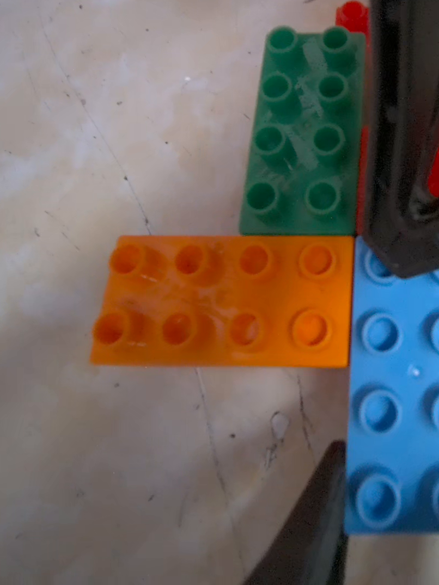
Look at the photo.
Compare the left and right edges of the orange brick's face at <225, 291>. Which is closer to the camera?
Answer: right
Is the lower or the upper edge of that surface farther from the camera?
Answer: upper
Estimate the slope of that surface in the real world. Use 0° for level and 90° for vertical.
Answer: 2°
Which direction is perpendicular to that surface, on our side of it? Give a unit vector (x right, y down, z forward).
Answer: [-0.47, -0.17, -0.87]
